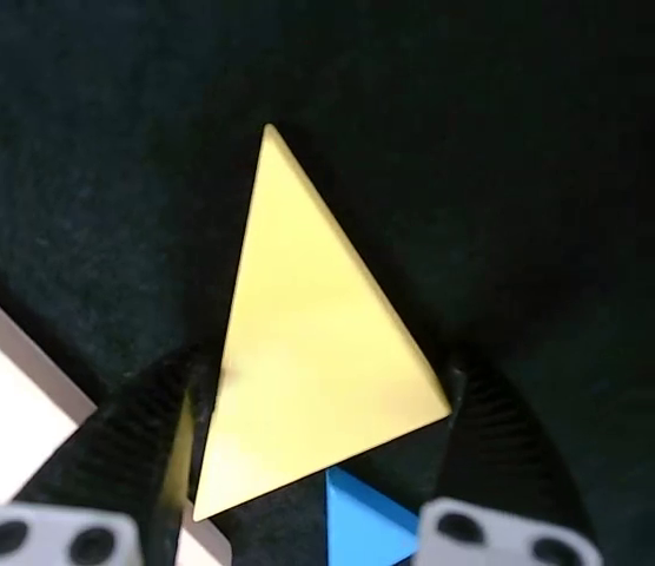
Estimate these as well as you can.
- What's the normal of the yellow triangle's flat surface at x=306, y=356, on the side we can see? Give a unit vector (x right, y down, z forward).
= x=0.04, y=0.50, z=-0.86
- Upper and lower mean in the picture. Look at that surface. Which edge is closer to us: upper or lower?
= The upper edge.
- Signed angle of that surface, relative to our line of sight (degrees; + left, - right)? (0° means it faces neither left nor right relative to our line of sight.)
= 0
